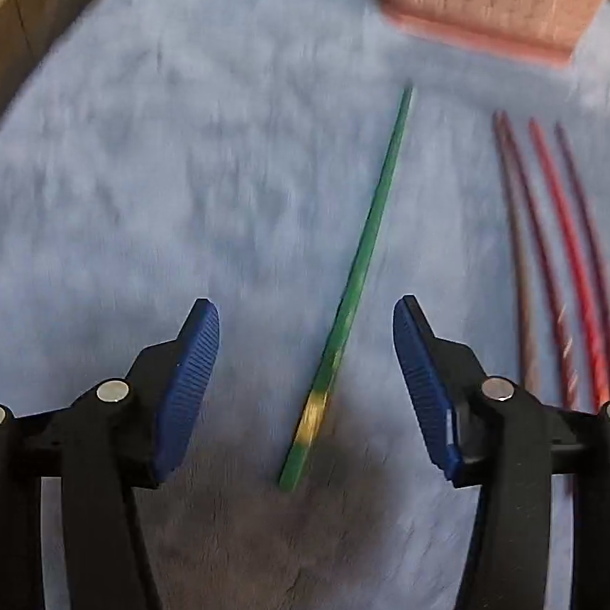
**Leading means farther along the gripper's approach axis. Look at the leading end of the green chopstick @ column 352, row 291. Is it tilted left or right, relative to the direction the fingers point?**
right

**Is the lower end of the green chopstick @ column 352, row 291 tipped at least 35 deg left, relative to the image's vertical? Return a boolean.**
false

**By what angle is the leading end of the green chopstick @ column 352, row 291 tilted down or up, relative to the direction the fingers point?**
up by 38 deg

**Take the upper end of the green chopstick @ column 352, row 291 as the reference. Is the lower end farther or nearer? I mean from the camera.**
nearer

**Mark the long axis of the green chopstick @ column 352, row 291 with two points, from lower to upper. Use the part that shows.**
column 284, row 491 and column 409, row 85

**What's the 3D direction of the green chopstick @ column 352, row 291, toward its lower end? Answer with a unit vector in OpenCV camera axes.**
(-0.32, 0.88, -0.36)

